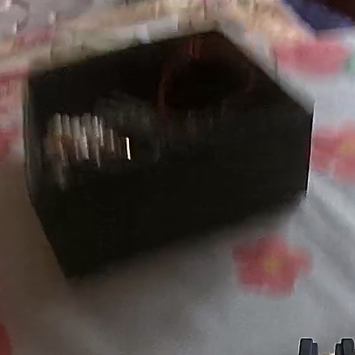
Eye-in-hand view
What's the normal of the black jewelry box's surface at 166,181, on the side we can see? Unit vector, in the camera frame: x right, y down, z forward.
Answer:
(0.29, 0.57, -0.77)
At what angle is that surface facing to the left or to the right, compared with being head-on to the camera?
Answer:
Right by 20 degrees
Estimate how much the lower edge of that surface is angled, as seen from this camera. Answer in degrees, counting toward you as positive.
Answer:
-37
